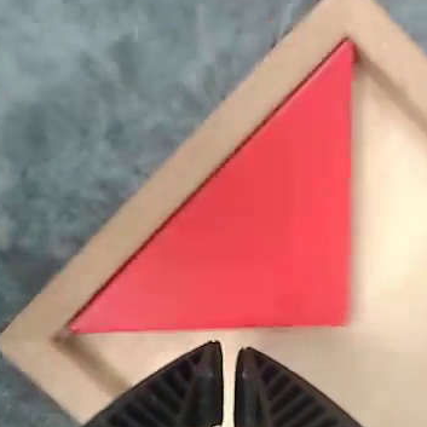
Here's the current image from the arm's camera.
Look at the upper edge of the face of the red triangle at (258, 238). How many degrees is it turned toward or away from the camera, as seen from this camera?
3 deg toward.
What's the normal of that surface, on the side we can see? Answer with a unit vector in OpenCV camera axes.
[-0.06, 0.01, -1.00]
